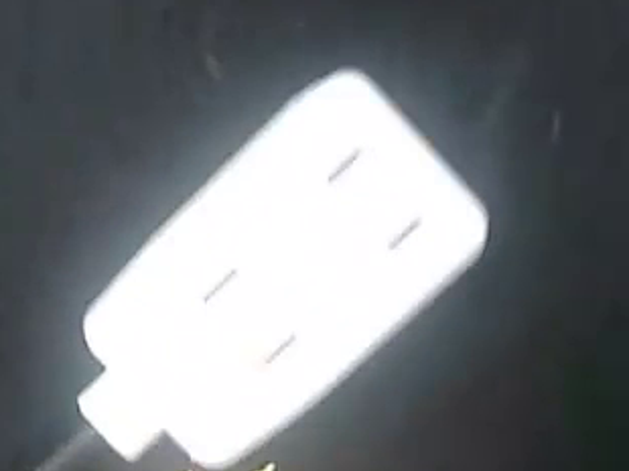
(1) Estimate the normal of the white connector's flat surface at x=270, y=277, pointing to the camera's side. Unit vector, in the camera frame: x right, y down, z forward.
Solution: x=0.23, y=-0.04, z=-0.97
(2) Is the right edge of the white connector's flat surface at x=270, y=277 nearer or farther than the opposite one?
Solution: Farther.
